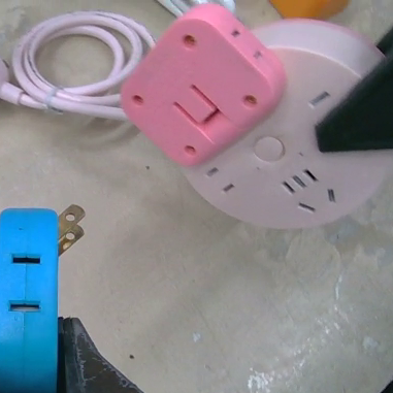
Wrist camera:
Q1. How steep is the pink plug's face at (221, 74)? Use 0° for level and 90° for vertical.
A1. 64 degrees

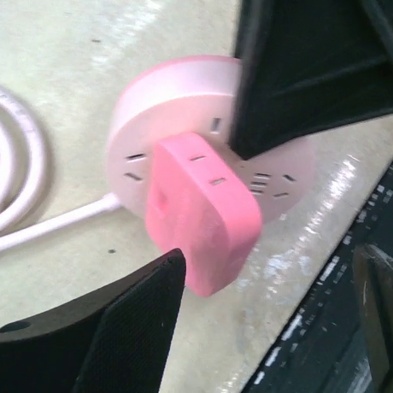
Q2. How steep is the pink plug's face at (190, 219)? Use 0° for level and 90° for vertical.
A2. 67 degrees

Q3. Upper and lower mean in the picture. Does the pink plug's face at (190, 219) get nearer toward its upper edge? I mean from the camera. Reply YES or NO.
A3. YES

